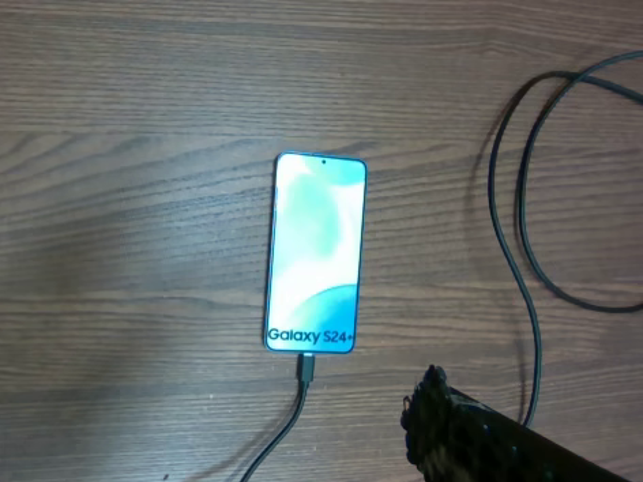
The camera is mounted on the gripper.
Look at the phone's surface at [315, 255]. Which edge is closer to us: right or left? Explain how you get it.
Normal (right, down, forward): x=0.36, y=0.00, z=-0.93
Result: left
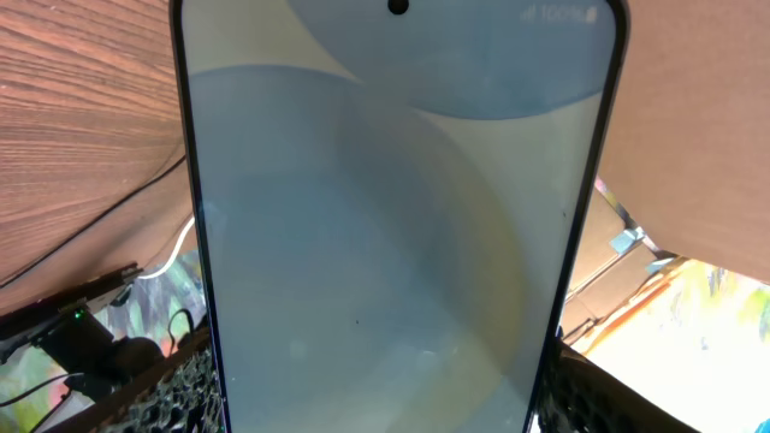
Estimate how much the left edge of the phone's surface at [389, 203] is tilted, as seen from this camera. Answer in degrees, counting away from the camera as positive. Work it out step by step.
Normal (right, down, forward): x=-0.05, y=0.32, z=-0.95
Result: 2
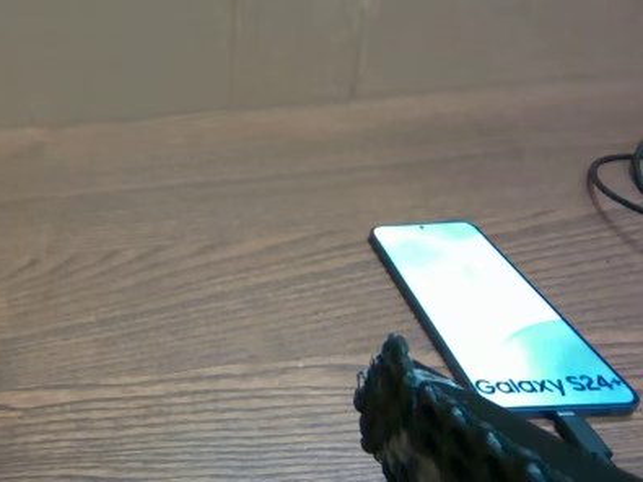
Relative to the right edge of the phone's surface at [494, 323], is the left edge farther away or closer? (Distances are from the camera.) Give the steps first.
Normal (right, down, forward): x=0.10, y=-0.80, z=-0.58
Result: closer
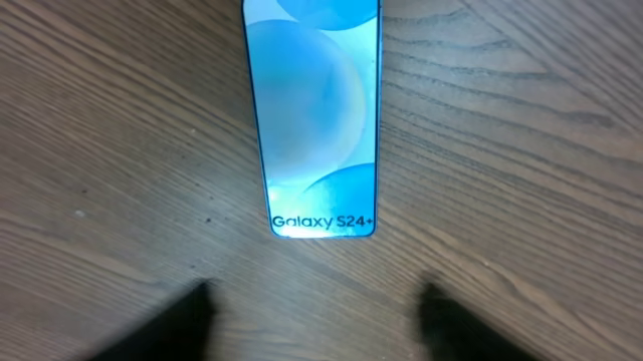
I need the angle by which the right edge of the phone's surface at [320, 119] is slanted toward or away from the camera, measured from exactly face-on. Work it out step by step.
Normal (right, down, forward): x=-0.06, y=0.43, z=-0.90
Result: toward by 4°
